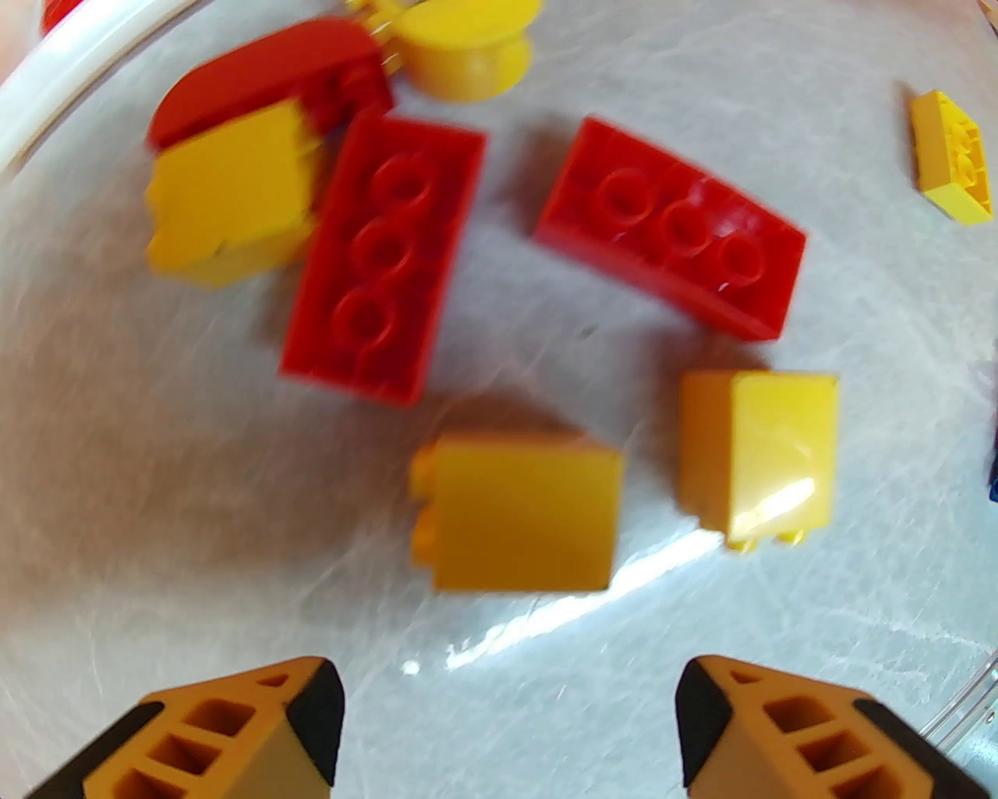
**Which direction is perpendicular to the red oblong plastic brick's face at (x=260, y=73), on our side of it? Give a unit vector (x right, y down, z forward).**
[0.04, 0.04, -1.00]

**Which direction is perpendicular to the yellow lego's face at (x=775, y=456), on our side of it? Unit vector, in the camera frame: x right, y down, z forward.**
[0.03, 0.07, -1.00]

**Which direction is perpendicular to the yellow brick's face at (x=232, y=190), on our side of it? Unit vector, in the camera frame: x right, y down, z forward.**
[0.04, 0.09, -1.00]

